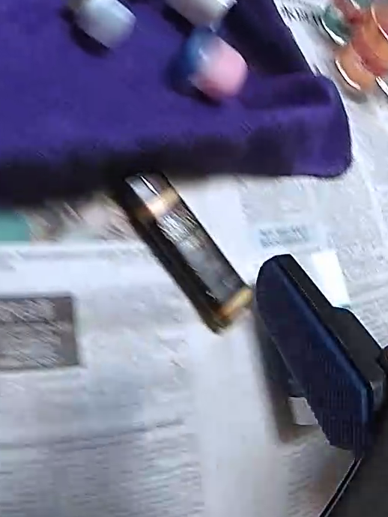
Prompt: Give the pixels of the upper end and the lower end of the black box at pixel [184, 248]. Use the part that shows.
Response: [131, 174] and [235, 321]

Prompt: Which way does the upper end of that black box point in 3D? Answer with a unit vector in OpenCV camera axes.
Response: (-0.58, -0.81, -0.10)

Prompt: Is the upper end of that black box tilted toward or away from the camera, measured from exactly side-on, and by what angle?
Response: 4° toward the camera

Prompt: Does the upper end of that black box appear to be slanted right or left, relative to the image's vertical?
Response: left

